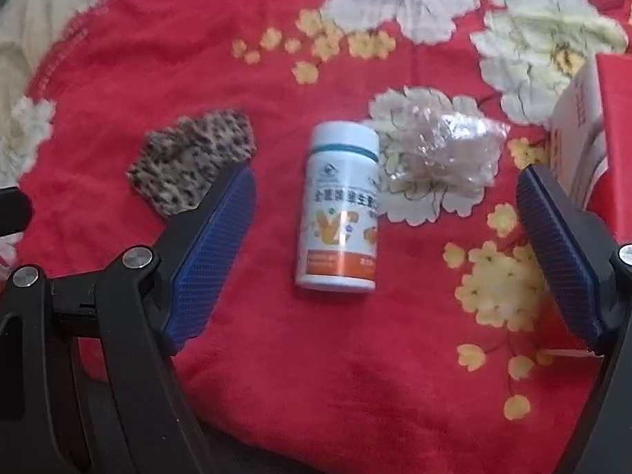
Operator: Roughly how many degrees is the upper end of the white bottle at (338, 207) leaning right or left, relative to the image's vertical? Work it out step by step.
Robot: Ends: upper (347, 121); lower (331, 292)
Result: Right by 5°.
